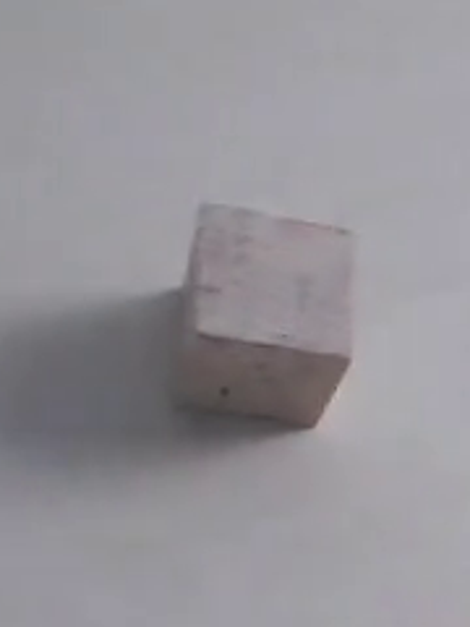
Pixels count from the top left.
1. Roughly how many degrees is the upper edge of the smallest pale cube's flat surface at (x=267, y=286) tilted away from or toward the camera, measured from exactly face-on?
32 degrees away from the camera
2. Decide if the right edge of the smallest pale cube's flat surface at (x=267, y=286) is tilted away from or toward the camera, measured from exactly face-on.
away from the camera
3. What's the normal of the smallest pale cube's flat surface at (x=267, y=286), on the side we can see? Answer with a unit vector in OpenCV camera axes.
[0.18, -0.51, -0.84]
